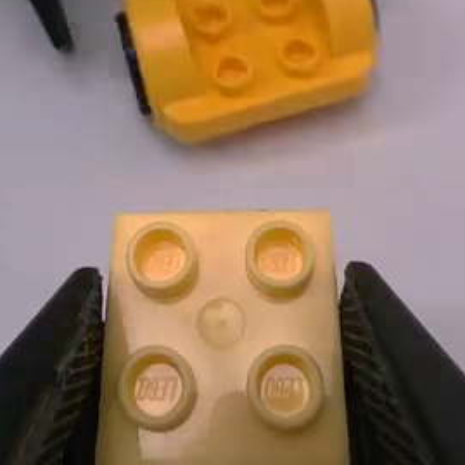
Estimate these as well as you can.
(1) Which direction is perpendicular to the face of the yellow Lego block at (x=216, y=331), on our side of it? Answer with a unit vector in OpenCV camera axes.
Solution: (0.01, -0.31, -0.95)
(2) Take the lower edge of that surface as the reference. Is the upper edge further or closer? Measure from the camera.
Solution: further
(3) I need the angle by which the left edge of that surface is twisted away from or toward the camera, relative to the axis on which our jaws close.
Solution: 0°
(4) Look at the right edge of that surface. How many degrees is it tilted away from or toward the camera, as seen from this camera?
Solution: 1° toward
